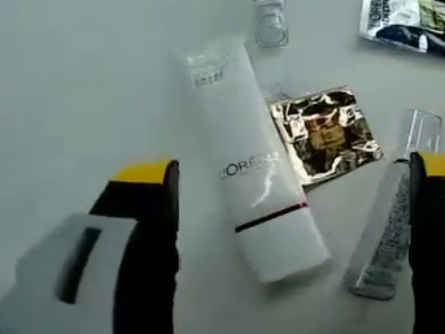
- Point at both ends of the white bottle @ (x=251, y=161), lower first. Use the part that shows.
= (x=295, y=274) and (x=217, y=42)
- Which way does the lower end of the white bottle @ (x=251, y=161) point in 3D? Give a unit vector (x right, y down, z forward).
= x=0.20, y=0.88, z=-0.44
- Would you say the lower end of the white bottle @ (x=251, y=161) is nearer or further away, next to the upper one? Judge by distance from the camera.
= nearer
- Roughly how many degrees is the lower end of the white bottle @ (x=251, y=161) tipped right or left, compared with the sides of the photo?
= 19 deg right
